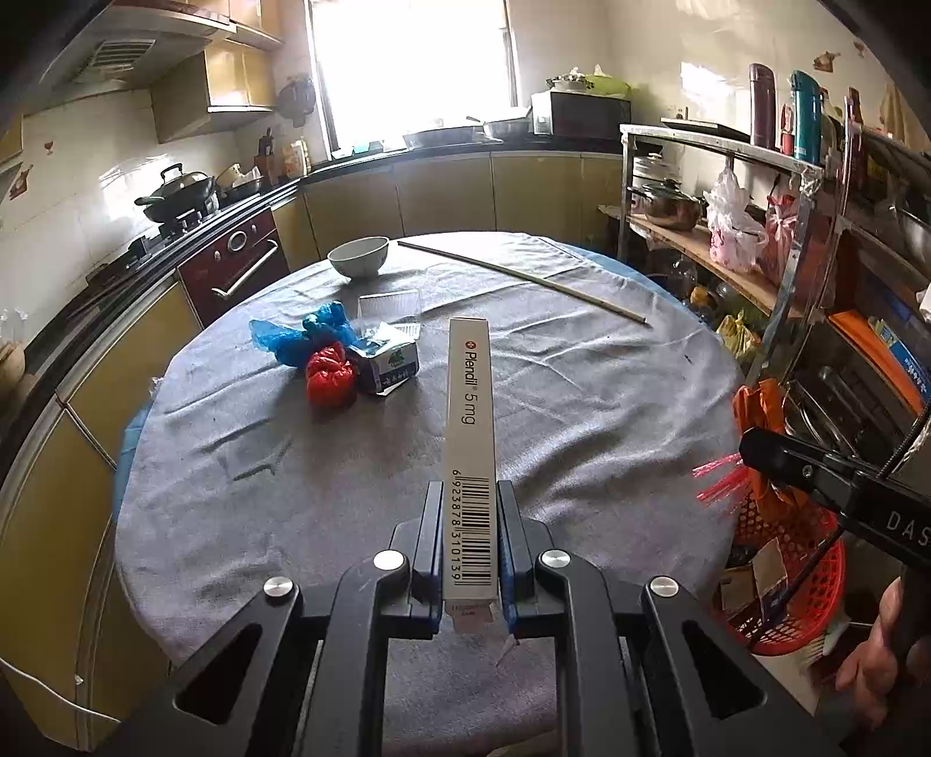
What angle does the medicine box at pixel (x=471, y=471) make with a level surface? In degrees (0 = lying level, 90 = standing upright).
12°
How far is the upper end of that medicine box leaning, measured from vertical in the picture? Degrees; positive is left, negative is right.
0
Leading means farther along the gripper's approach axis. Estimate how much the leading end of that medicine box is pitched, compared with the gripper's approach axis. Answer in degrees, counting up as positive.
41
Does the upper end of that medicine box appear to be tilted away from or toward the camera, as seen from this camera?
Away from the camera
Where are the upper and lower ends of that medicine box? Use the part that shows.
(x=469, y=316) and (x=472, y=625)
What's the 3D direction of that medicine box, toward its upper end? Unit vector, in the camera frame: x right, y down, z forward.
x=0.00, y=-0.79, z=0.61
